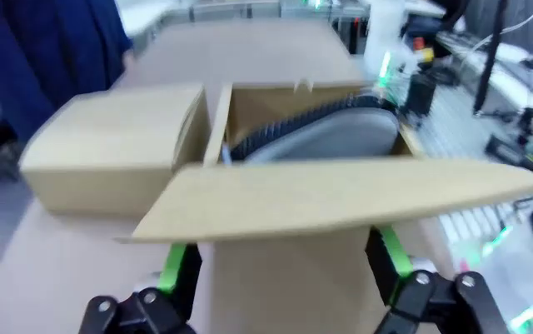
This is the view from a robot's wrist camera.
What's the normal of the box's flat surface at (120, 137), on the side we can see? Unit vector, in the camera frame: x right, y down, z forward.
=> (-0.03, -0.72, -0.69)
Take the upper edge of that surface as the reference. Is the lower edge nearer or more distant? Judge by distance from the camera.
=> Nearer.
